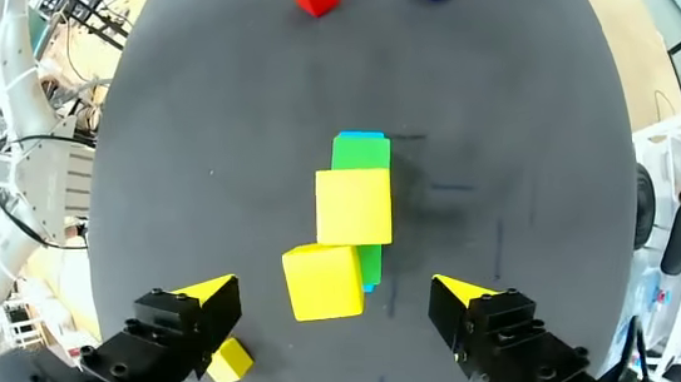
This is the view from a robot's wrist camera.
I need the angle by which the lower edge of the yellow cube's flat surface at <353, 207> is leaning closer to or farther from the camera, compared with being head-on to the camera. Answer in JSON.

{"direction": "closer", "degrees": 1}

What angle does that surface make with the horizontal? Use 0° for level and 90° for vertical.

1°

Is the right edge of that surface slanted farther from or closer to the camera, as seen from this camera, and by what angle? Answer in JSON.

{"direction": "closer", "degrees": 5}

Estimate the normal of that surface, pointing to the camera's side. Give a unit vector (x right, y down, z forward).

[-0.13, -0.08, -0.99]

